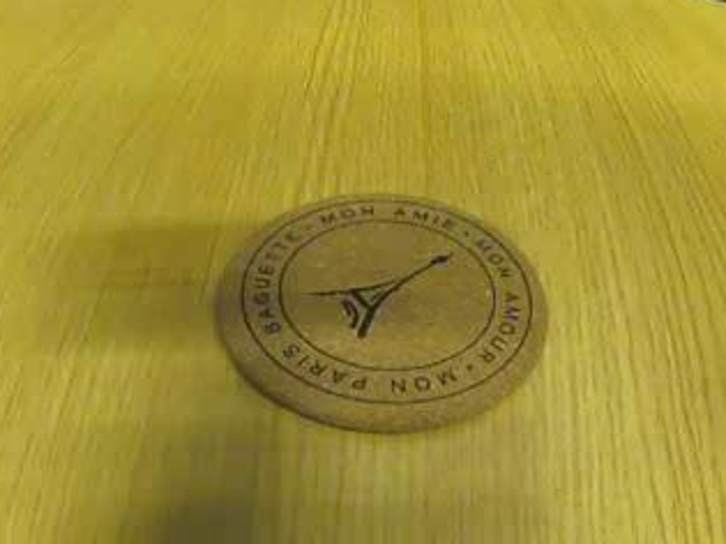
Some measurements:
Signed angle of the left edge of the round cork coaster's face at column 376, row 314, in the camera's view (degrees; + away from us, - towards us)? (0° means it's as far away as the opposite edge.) -4
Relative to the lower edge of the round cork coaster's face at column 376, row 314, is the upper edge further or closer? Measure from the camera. further
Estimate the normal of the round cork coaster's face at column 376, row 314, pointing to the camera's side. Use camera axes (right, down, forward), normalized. [0.04, -0.70, -0.72]
